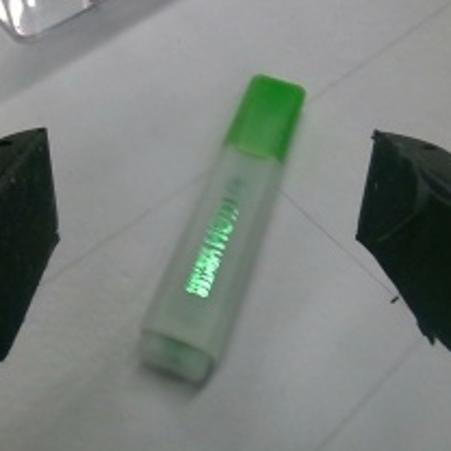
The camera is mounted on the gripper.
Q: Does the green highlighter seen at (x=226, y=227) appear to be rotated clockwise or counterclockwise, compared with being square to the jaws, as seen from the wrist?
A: CW
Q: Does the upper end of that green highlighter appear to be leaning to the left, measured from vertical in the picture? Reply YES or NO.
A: NO
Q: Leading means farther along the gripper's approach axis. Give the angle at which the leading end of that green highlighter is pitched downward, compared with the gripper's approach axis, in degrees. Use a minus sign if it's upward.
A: -42
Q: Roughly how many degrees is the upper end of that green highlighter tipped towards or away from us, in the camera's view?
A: 31° away
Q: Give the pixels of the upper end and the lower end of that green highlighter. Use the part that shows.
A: (x=280, y=79) and (x=172, y=376)
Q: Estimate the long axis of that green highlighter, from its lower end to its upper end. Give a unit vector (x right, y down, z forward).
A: (0.30, -0.83, 0.47)
